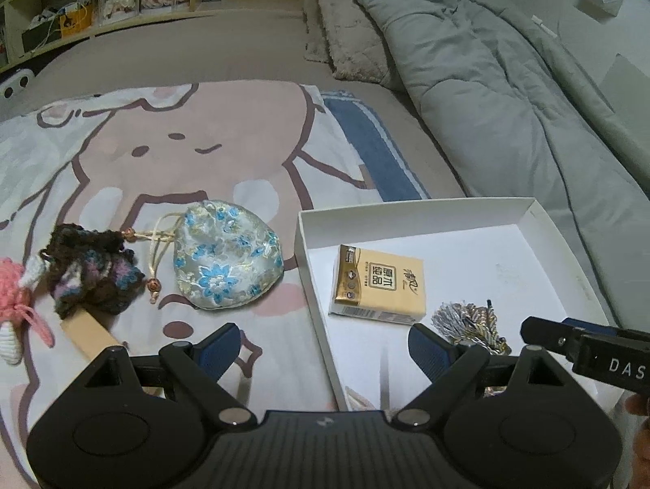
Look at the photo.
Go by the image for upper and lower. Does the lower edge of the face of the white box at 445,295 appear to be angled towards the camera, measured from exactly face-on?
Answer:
yep
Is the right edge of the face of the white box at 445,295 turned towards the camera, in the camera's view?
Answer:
nope
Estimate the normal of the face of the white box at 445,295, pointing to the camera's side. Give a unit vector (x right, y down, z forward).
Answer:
[0.18, -0.59, -0.79]
